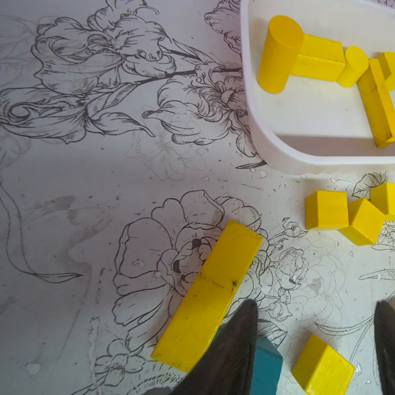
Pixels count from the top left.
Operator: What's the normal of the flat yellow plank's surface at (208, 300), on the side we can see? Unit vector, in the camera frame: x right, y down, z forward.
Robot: x=-0.08, y=-0.23, z=-0.97
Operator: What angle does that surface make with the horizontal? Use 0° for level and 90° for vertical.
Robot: 1 degree
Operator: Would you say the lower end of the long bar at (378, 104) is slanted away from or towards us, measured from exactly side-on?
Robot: towards us
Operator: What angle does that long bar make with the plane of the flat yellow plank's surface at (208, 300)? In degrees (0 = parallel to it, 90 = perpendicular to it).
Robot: 2 degrees
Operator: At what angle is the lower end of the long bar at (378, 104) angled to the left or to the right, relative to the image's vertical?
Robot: to the right by 16 degrees
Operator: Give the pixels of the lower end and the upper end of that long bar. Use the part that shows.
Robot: (390, 145) and (365, 61)
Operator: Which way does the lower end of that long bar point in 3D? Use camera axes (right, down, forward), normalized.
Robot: x=0.15, y=0.97, z=-0.21
